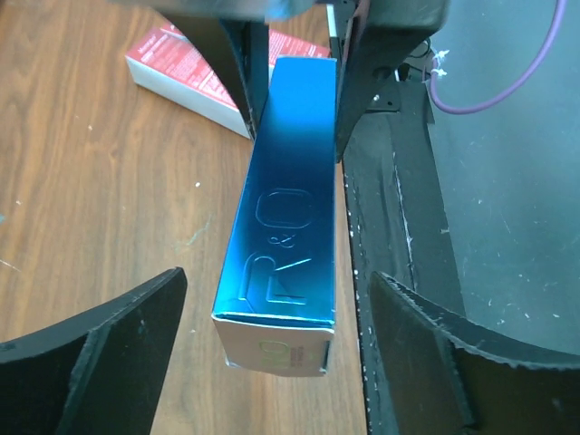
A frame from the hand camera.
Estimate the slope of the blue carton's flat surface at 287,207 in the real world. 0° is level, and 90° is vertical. 20°
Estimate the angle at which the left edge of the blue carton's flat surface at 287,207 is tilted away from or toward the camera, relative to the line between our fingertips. away by 2°
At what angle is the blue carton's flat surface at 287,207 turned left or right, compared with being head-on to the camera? left by 2°
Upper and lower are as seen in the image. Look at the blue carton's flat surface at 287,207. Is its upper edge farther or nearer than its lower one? farther
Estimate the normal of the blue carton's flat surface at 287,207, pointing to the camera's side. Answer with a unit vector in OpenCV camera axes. x=-0.03, y=-0.66, z=-0.75
